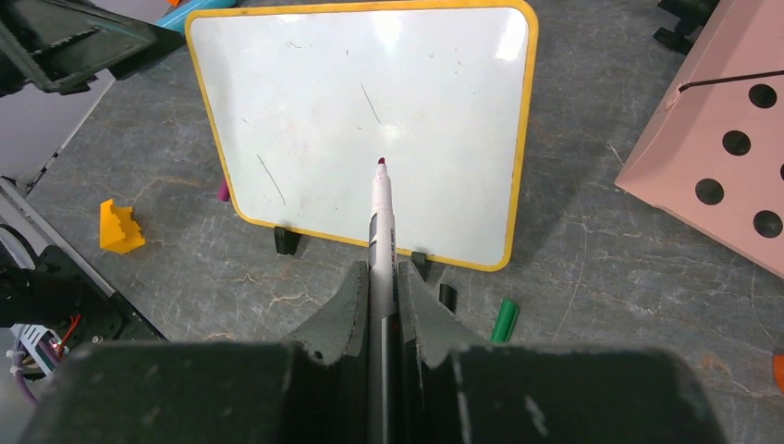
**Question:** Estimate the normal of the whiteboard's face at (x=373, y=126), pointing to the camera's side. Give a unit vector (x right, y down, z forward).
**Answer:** (-0.37, 0.50, -0.79)

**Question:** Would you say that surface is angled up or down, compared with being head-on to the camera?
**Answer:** down

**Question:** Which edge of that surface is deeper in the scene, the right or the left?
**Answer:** left

